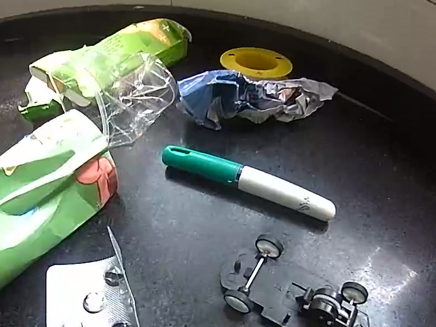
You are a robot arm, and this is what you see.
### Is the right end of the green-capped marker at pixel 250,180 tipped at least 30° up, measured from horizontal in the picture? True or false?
false

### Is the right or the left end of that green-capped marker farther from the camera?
left

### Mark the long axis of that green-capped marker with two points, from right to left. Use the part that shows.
334,215 and 162,153

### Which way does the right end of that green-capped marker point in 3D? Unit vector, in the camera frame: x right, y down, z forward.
[0.92, 0.29, -0.27]

